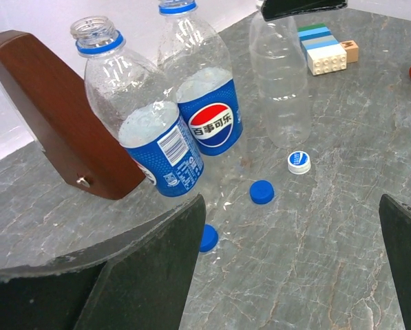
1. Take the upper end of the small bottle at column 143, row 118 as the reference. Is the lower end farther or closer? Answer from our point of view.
Farther.
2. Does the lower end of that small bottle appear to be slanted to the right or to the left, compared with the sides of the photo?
To the right.
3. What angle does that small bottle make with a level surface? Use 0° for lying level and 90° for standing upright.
83 deg.
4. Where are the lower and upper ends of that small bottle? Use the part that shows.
column 190, row 198 and column 84, row 18
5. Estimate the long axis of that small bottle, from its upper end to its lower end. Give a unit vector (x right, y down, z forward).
[0.34, 0.72, 0.60]
